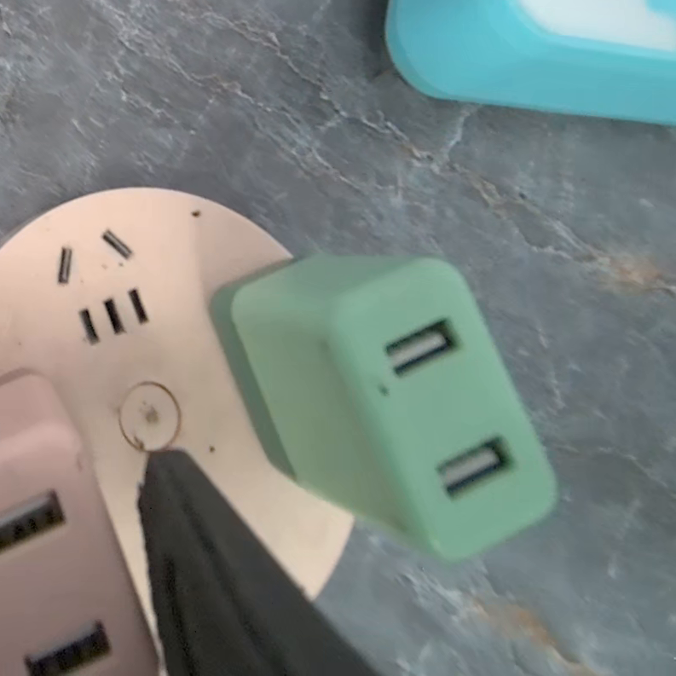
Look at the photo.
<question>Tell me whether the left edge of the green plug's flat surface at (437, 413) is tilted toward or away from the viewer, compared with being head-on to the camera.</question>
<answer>Toward the viewer</answer>
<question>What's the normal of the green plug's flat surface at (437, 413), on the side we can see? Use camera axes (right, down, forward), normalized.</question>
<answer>[0.54, 0.05, -0.84]</answer>
